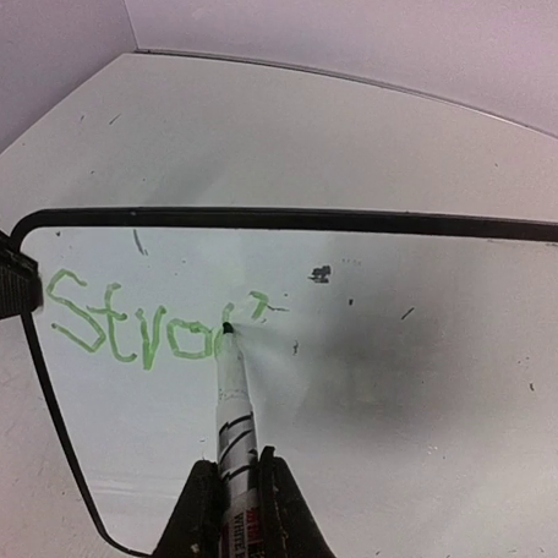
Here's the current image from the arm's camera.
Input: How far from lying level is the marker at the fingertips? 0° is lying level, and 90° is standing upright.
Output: 30°
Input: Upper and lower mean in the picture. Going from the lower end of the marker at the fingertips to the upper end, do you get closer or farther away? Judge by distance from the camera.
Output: farther away
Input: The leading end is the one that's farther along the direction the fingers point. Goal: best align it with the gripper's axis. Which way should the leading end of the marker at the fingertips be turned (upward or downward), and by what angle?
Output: turn it up by 4°
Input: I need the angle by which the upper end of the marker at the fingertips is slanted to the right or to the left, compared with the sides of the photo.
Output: left by 5°
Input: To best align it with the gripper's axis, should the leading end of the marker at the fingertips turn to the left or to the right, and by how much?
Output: turn it right by 3°
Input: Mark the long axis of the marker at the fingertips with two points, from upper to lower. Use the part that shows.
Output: <227, 322> and <246, 557>
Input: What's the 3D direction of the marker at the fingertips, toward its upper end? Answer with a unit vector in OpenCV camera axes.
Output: (-0.15, -0.41, 0.90)
